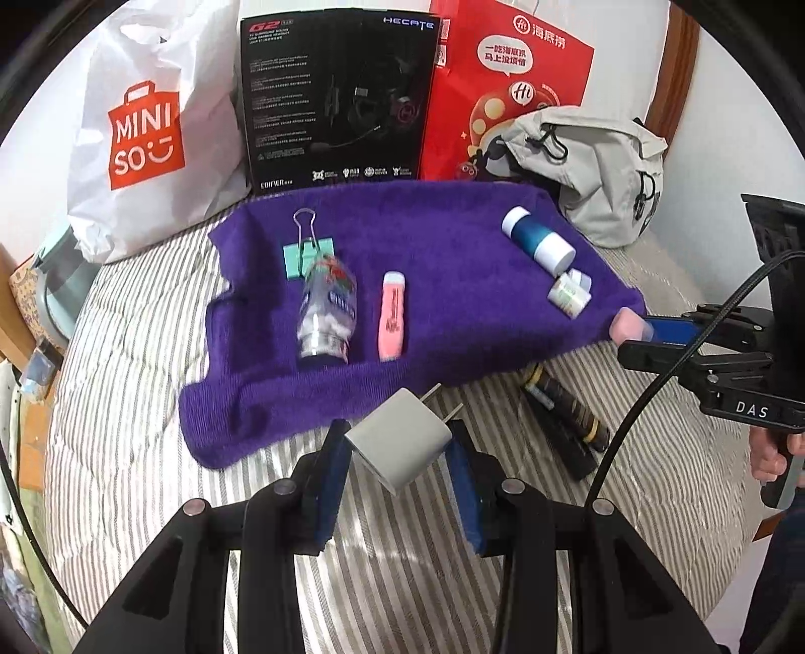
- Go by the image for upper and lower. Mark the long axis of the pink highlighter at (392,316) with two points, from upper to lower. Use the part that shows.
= (394,271) and (390,361)
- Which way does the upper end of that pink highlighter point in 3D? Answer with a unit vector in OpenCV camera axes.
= x=0.02, y=-0.79, z=0.61
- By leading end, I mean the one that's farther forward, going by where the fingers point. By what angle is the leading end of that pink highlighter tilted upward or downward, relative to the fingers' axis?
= 41 degrees up
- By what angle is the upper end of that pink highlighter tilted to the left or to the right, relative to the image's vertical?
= 3 degrees right
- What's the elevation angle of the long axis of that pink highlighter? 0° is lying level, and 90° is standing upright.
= 1 degree
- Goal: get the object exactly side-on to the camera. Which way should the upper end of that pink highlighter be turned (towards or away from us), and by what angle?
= turn it 41 degrees towards us
